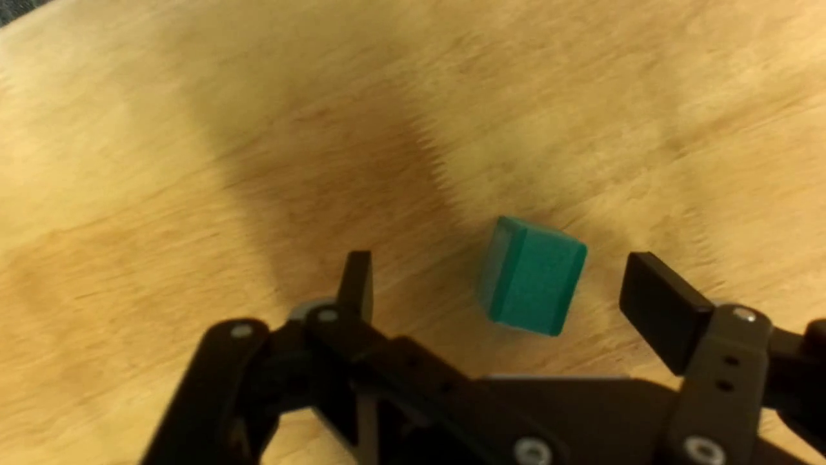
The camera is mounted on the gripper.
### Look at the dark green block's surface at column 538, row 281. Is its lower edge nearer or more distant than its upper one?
more distant

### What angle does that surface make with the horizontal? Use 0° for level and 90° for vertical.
2°

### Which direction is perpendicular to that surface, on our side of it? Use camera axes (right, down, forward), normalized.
[-0.02, 0.14, -0.99]

